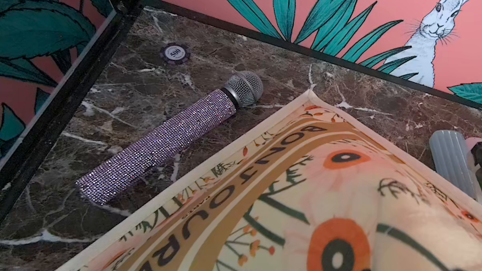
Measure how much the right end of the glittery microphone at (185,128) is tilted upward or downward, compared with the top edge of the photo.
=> 34 degrees upward
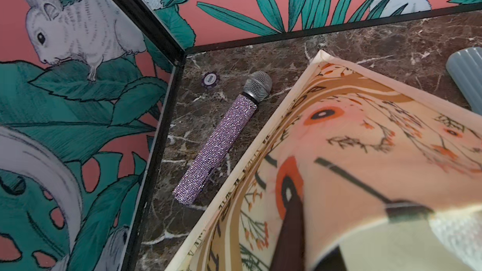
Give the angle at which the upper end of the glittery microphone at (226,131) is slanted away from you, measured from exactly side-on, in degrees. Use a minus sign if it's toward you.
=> 1
